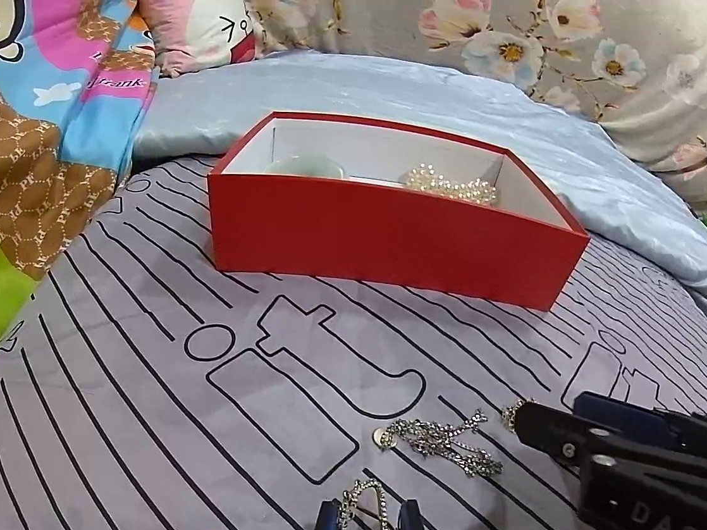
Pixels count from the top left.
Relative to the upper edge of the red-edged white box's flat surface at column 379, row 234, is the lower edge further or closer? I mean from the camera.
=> further
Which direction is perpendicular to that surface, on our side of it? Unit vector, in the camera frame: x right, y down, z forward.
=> [-0.02, 0.57, -0.82]
